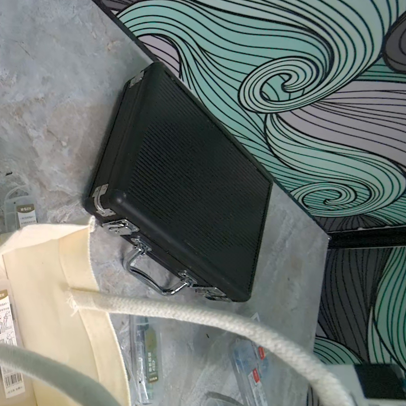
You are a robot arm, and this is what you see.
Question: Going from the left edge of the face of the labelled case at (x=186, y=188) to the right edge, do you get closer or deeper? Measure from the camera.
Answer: deeper

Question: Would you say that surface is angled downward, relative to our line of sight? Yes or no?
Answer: no

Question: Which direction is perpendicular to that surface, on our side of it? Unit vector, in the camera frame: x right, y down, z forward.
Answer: [0.84, -0.15, -0.52]

